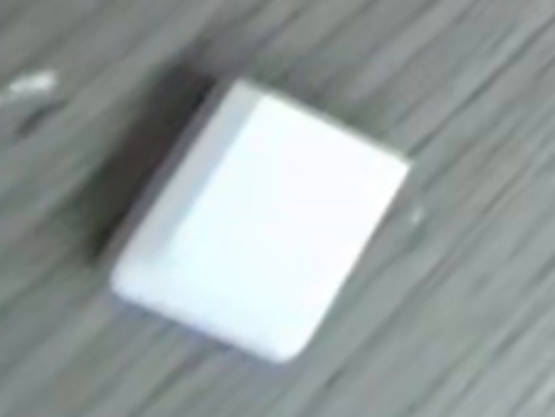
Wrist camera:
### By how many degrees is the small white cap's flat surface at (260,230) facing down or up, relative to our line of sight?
11° down

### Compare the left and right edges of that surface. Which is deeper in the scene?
right

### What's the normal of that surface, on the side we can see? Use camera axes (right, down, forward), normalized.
[0.30, 0.18, -0.94]

